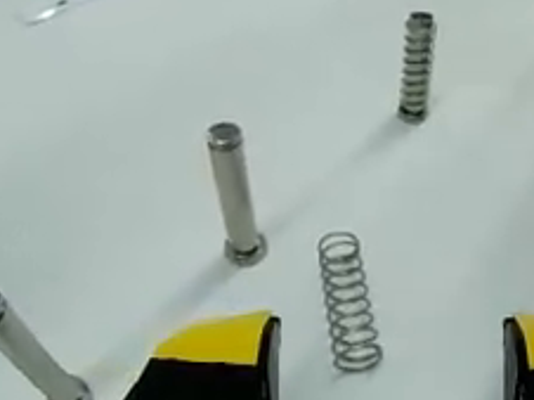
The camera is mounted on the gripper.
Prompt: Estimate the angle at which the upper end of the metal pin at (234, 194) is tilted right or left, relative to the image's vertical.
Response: 10 deg left

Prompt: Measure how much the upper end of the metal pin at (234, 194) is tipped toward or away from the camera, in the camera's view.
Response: 45 deg toward the camera

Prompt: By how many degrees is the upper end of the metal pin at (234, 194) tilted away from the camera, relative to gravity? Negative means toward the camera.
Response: -2

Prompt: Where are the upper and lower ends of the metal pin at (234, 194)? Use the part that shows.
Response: (222, 123) and (248, 264)

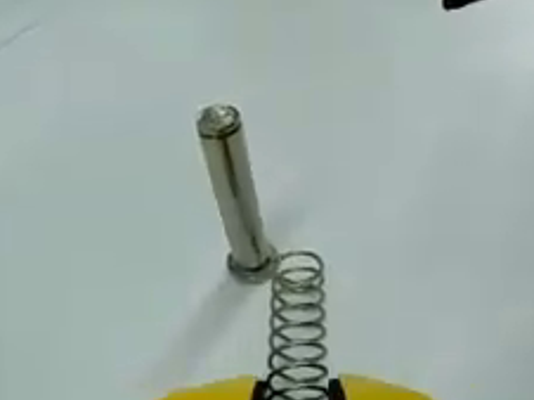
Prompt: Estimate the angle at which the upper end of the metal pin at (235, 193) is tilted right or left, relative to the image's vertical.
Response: 15 deg left

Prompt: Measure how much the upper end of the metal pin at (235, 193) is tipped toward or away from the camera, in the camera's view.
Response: 43 deg toward the camera

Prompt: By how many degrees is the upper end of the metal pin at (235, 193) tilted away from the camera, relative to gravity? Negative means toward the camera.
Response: -1

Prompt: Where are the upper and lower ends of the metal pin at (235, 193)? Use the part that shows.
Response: (213, 104) and (259, 280)

